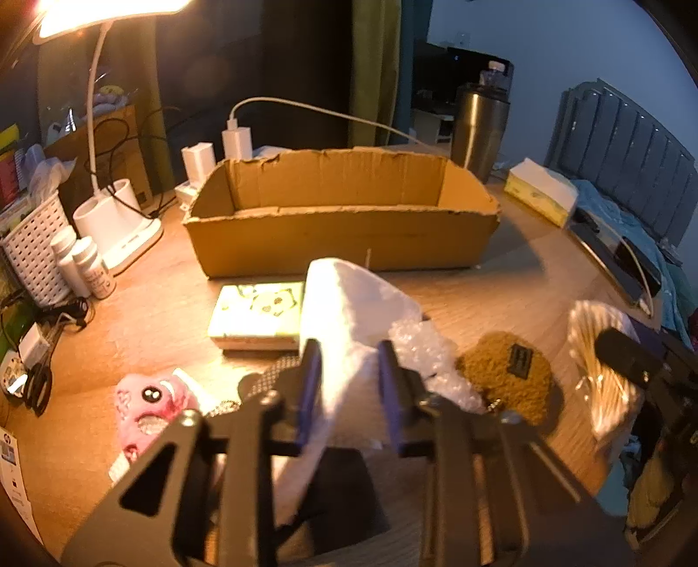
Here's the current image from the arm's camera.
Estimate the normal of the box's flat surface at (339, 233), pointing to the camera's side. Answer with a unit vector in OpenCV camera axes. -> x=0.09, y=0.82, z=-0.57
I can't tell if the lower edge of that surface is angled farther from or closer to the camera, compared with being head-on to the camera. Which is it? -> Farther from the camera.
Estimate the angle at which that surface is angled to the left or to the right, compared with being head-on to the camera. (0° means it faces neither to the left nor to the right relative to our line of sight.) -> 5° to the right.
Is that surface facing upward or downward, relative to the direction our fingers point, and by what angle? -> 39° downward.
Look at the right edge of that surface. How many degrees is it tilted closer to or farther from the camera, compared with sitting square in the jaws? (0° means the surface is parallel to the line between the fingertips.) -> 5° farther from the camera.
